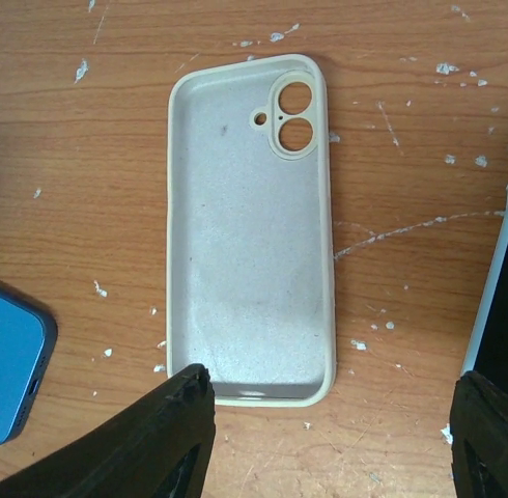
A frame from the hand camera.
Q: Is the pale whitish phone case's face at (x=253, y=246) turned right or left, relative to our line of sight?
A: Left
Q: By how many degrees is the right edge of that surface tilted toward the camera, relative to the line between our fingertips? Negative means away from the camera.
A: 12
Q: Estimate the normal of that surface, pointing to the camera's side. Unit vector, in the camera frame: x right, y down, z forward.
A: (-0.40, -0.09, -0.91)
